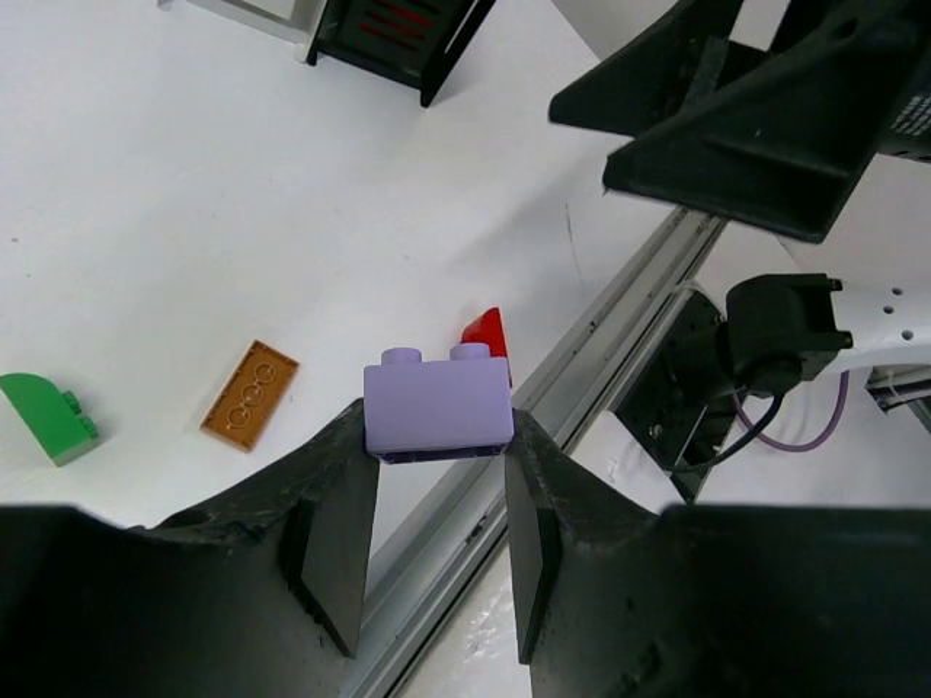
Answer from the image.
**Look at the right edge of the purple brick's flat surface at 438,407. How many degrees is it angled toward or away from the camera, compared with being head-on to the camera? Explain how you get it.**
Normal (right, down, forward): [-0.01, -0.31, -0.95]
Result: toward by 3 degrees

